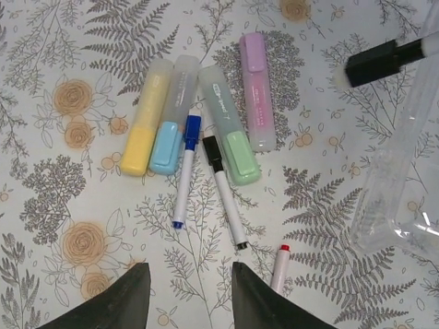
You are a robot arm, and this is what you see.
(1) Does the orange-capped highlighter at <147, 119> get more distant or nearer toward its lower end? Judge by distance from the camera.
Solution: Nearer
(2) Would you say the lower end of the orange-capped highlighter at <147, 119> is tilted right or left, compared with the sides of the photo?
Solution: Left
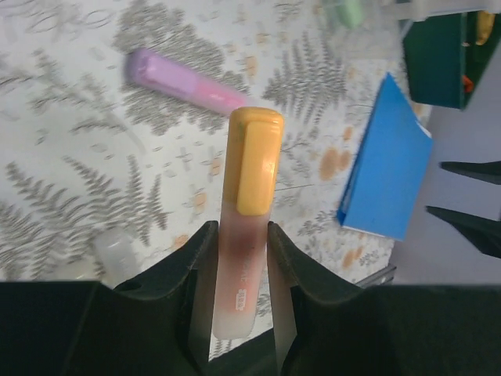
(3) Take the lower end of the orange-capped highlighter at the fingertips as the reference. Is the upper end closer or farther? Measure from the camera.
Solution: Closer
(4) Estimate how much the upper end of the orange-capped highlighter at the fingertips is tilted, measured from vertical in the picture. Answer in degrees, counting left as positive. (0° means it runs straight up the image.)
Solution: -5
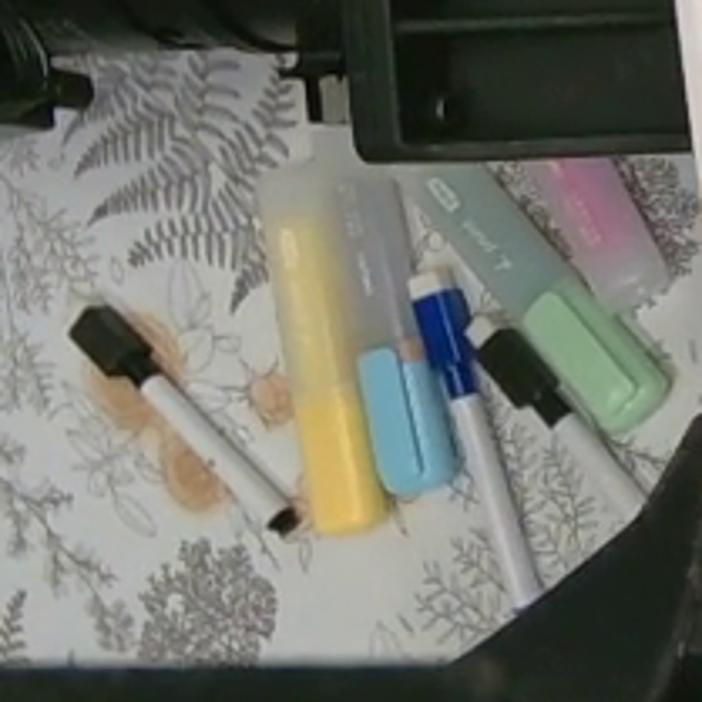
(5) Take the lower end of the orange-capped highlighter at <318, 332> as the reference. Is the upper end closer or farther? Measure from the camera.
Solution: Farther
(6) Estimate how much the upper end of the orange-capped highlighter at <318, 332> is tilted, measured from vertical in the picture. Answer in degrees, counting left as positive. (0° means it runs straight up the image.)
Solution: 7
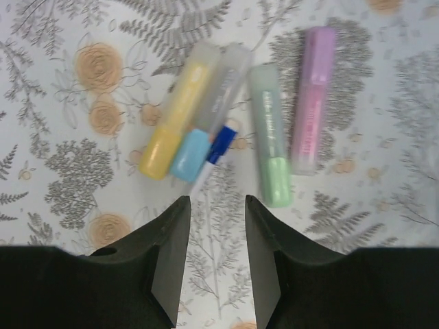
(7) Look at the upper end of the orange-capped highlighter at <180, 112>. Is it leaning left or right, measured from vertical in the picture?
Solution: Right
